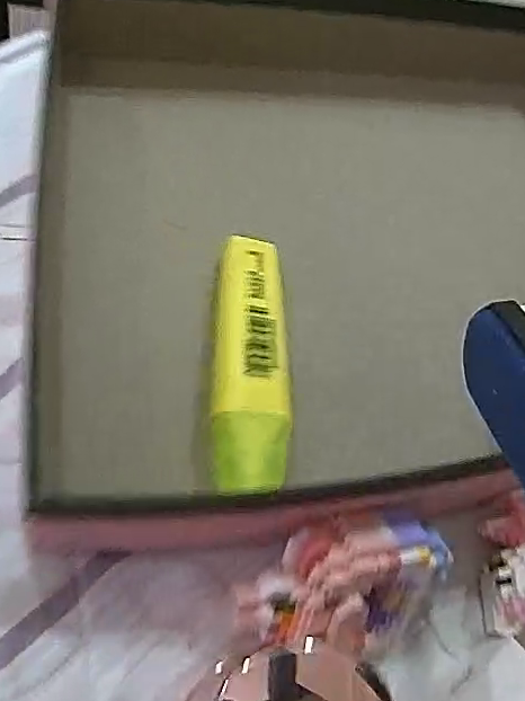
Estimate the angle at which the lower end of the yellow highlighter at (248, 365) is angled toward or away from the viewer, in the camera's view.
28 degrees toward
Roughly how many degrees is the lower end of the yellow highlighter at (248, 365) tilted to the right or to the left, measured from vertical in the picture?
0 degrees
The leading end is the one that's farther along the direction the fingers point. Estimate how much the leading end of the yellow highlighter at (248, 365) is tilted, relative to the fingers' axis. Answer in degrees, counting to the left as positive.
-4
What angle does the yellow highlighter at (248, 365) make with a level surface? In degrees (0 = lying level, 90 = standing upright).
1 degree
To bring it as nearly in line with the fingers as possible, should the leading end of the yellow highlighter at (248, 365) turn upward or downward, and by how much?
turn it 27 degrees down
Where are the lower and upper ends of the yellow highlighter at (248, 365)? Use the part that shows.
(247, 493) and (248, 235)
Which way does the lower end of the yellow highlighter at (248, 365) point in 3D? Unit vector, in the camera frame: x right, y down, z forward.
(0.02, 0.88, -0.47)
